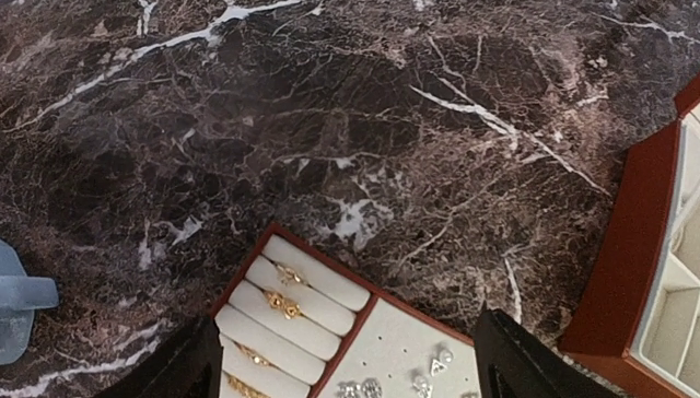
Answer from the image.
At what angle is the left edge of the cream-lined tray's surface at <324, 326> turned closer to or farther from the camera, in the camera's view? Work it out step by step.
Normal (right, down, forward): (0.13, -0.24, -0.96)
Result: closer by 3°
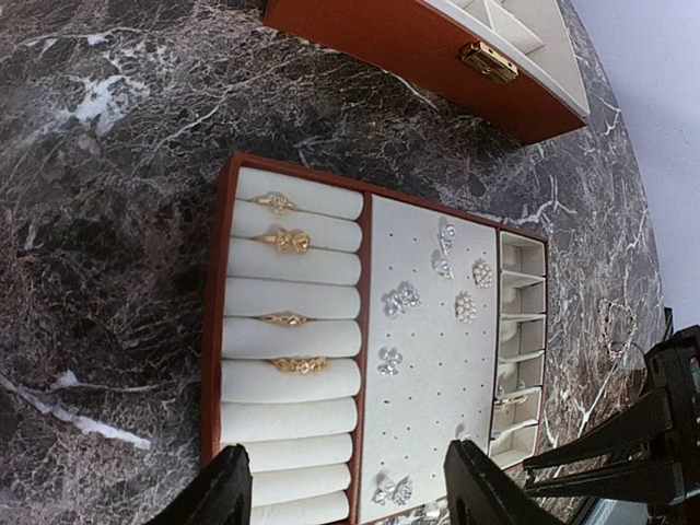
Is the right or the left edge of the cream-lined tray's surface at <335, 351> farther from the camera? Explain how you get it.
Normal (right, down, forward): (0.51, -0.10, -0.86)
Result: right
